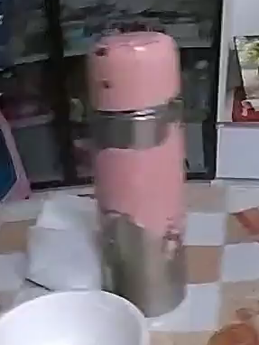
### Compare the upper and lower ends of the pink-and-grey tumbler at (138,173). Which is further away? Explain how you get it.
Ends: upper (136,31); lower (146,317)
Axis, lower to upper (right, down, forward): (-0.07, -0.92, -0.38)
Result: Lower.

